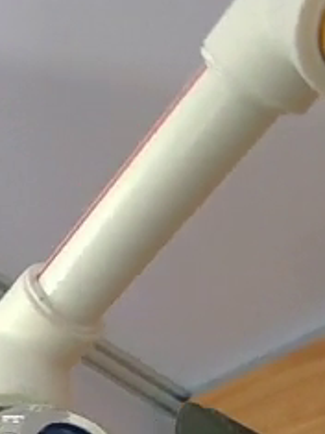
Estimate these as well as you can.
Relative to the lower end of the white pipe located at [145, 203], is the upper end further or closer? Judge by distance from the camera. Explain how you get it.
Ends: upper [245, 86]; lower [55, 311]
Axis, lower to upper (right, down, forward): (0.61, -0.72, -0.32)
Result: closer
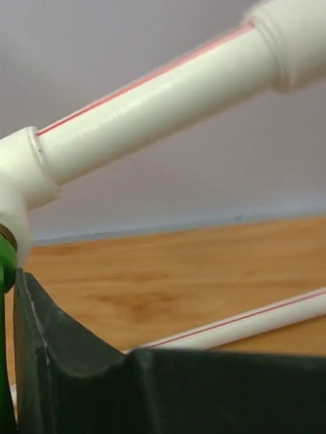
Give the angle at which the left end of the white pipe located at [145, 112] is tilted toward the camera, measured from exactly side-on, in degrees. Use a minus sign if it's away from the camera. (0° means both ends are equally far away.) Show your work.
Ends: left [46, 163]; right [270, 48]
Axis, right to left (right, down, forward): (-0.91, 0.41, -0.05)
Result: 7
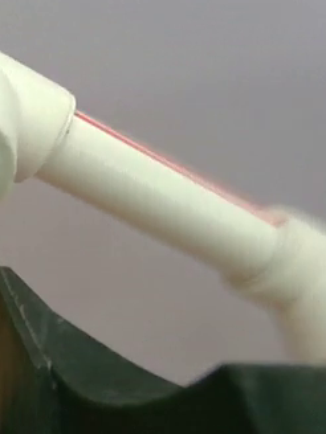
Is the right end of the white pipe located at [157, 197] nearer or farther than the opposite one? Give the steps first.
Ends: right [269, 261]; left [59, 141]
Axis, left to right (right, down, forward): (0.73, 0.45, 0.51)
Result: farther
